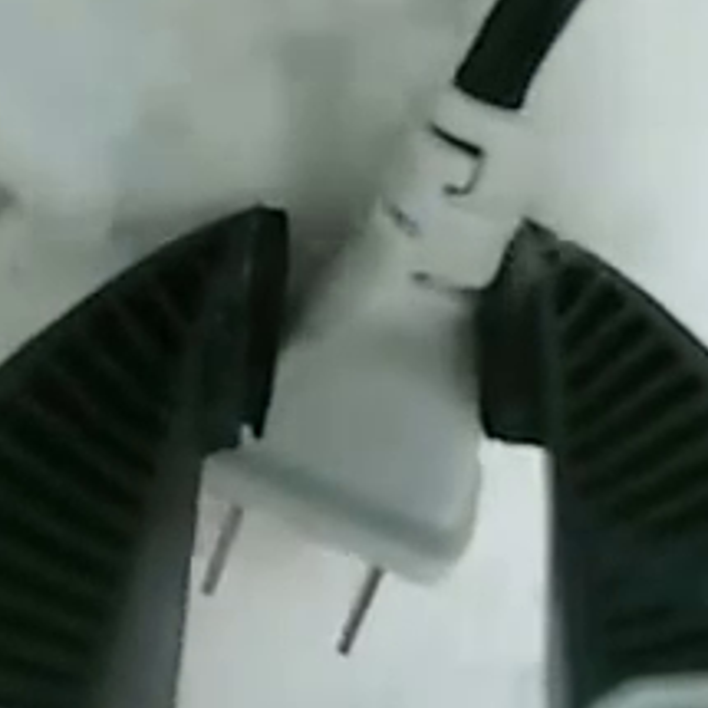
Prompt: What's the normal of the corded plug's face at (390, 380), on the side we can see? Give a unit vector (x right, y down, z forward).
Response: [-0.02, 0.41, -0.91]

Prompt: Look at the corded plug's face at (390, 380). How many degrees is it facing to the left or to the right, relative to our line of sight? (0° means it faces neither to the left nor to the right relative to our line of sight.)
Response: 0 degrees

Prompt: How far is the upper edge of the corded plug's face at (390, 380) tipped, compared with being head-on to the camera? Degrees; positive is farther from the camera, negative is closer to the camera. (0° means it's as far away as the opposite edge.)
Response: -25

